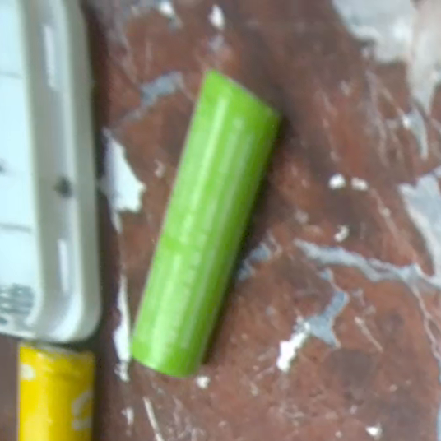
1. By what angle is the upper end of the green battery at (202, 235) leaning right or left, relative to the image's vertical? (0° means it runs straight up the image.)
17 degrees right
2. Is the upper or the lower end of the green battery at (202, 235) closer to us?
upper
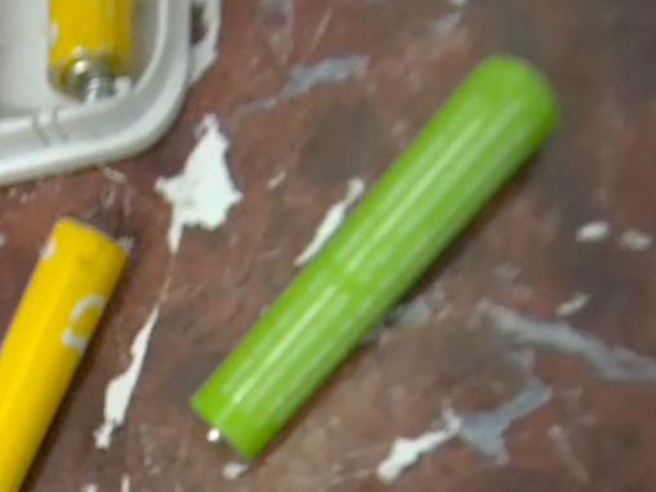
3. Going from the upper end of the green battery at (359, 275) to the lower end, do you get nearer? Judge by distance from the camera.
yes
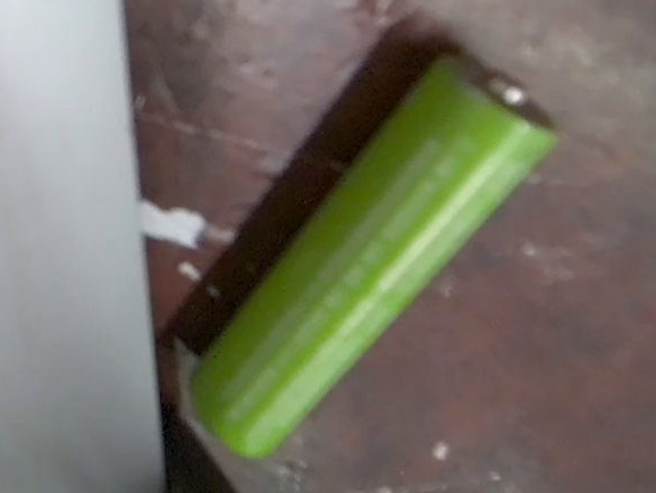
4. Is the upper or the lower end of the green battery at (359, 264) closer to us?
upper
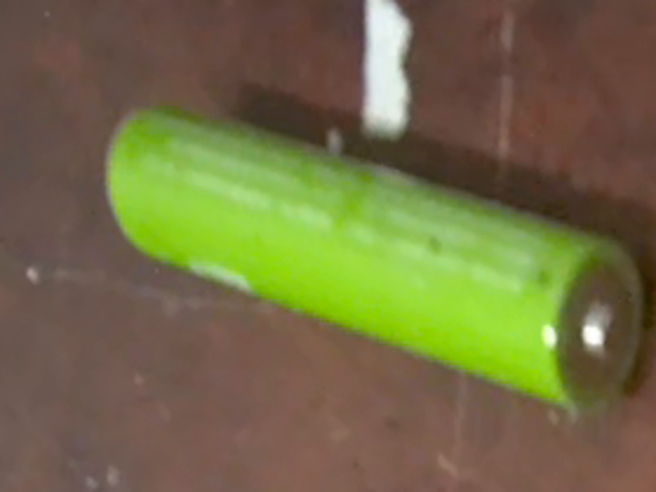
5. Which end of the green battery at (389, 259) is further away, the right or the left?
left
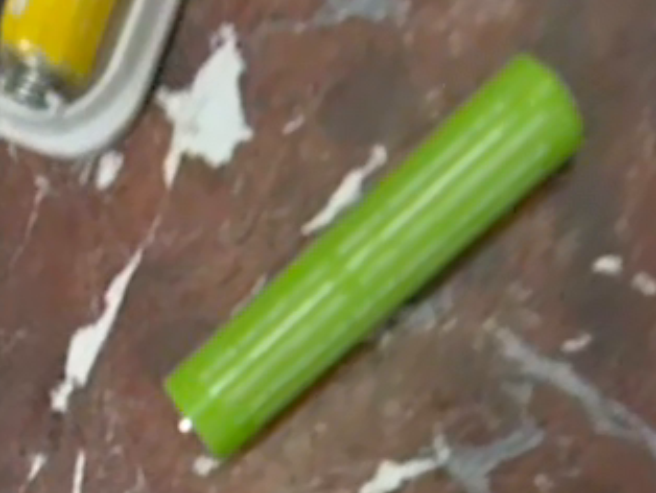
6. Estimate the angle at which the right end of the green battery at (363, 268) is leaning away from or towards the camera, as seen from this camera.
4 degrees away
